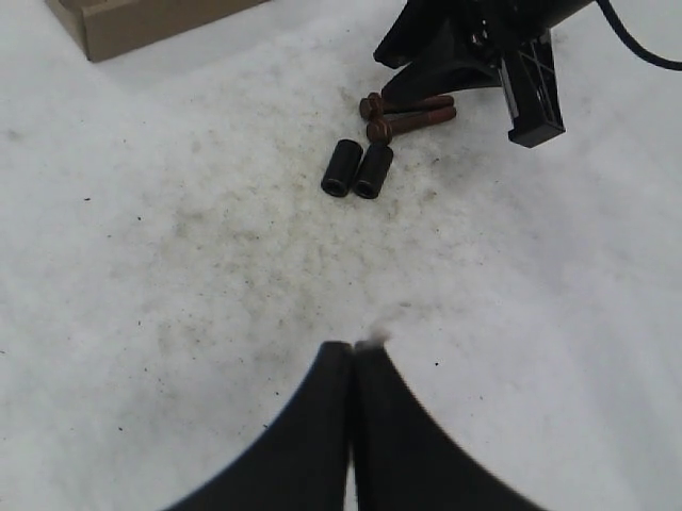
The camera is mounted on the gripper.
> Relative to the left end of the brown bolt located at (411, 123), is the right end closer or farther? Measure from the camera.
farther
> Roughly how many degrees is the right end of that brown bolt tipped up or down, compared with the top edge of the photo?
14 degrees up
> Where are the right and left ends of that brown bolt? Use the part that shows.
(456, 112) and (366, 134)
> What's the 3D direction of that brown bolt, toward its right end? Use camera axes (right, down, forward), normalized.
x=0.83, y=-0.31, z=0.46
